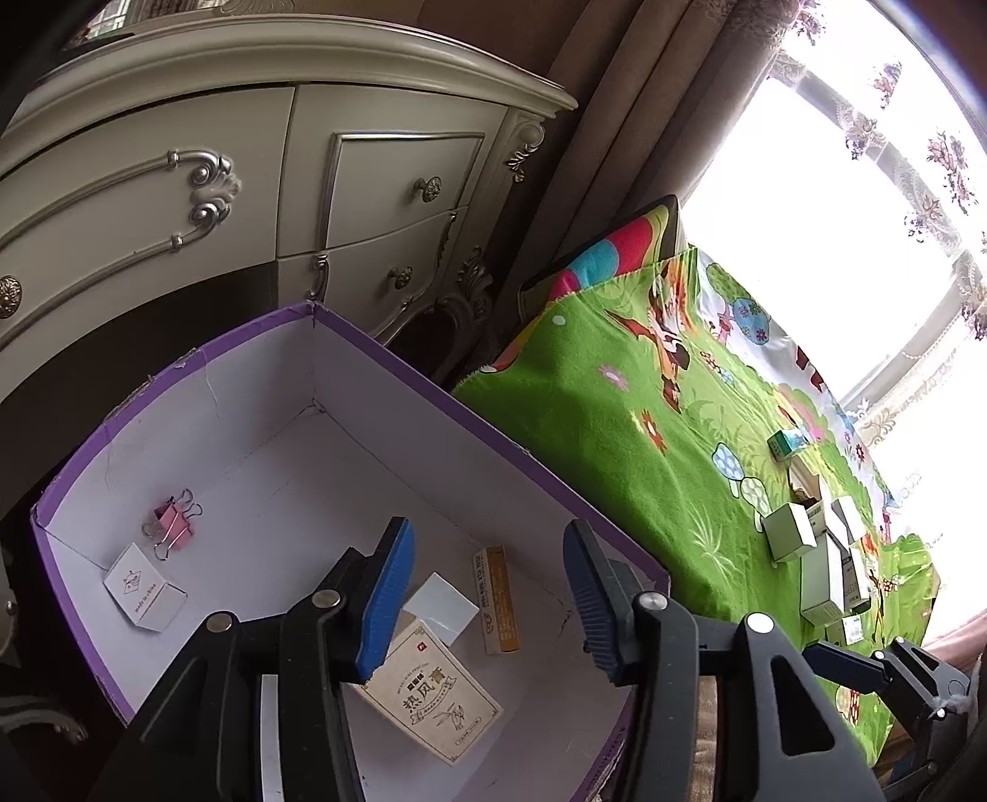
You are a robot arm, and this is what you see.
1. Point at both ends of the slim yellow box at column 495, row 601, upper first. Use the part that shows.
column 487, row 547 and column 502, row 654
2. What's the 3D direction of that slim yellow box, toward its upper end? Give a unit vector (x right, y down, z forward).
(-0.14, -0.80, 0.59)
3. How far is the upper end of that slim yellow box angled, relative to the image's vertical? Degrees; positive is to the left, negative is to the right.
8
